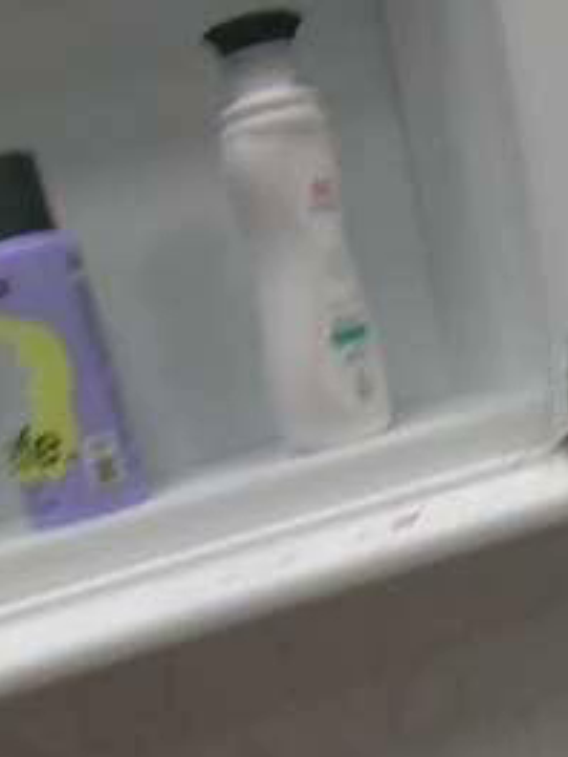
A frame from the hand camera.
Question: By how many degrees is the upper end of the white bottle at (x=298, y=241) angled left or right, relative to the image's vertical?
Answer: 12° left.

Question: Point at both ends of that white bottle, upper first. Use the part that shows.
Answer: (x=250, y=11) and (x=340, y=444)

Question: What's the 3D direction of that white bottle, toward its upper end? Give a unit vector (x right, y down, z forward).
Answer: (-0.22, -0.98, -0.01)

